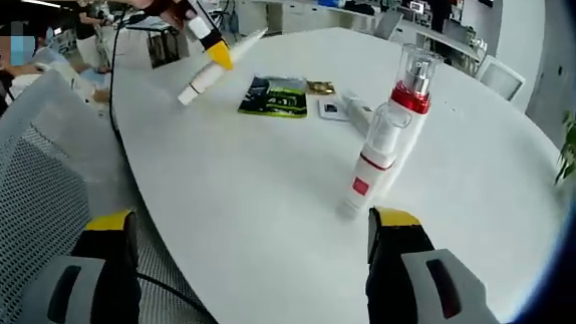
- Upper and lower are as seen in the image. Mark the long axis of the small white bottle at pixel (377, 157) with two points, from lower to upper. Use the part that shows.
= (355, 208) and (393, 105)
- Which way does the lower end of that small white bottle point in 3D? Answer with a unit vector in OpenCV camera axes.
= (-0.08, 0.77, 0.64)
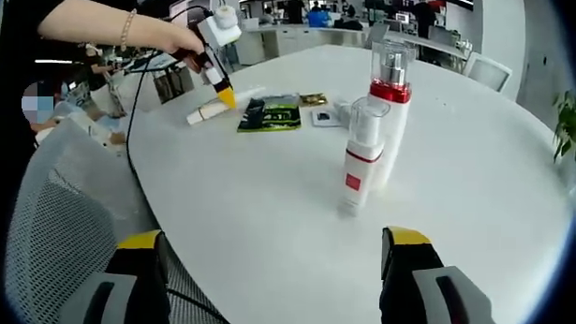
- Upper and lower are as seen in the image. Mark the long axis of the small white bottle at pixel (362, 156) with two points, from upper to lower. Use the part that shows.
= (367, 98) and (351, 214)
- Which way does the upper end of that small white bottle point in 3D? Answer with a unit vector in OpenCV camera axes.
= (-0.09, -0.80, -0.59)
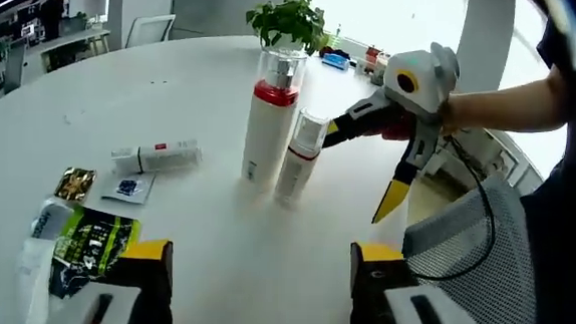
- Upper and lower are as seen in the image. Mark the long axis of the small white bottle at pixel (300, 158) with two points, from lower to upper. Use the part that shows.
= (285, 202) and (315, 112)
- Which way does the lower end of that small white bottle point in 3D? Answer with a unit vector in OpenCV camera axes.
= (-0.24, 0.78, 0.57)
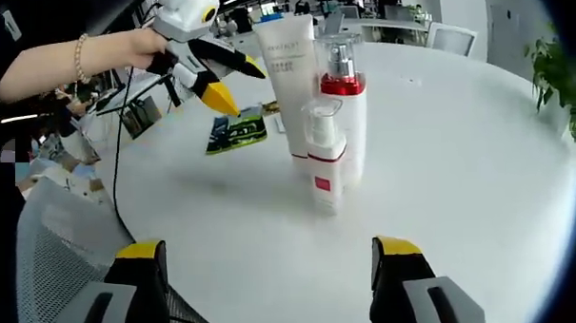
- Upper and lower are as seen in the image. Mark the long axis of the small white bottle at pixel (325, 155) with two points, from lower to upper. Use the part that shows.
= (329, 214) and (317, 97)
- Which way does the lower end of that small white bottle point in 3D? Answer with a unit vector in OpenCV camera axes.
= (0.19, 0.79, 0.59)
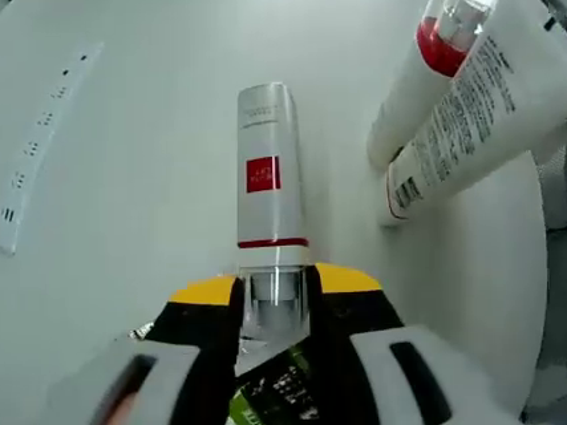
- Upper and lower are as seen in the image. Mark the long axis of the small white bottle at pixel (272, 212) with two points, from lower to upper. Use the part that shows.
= (276, 338) and (266, 83)
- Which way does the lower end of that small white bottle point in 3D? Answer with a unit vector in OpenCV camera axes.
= (0.05, 0.98, -0.20)
